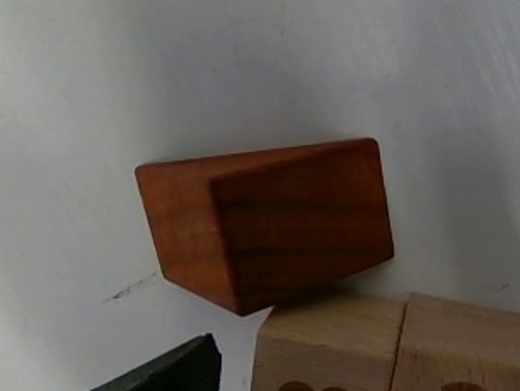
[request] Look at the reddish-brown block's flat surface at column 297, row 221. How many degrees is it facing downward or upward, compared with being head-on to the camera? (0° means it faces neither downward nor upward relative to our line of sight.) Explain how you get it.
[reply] Normal (right, down, forward): [0.46, 0.08, -0.89]
Result: 7 deg downward
